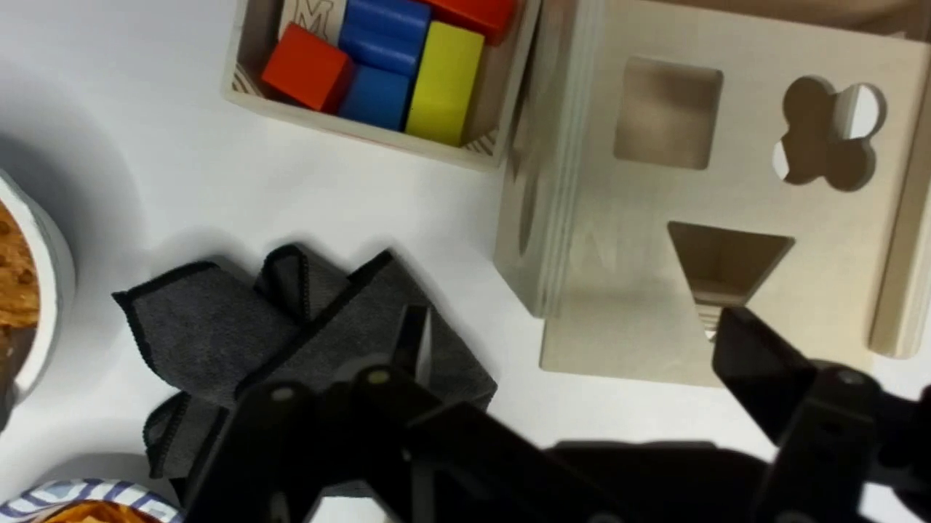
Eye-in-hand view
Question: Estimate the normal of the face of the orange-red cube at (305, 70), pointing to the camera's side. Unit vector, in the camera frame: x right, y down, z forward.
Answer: x=0.09, y=0.08, z=-0.99

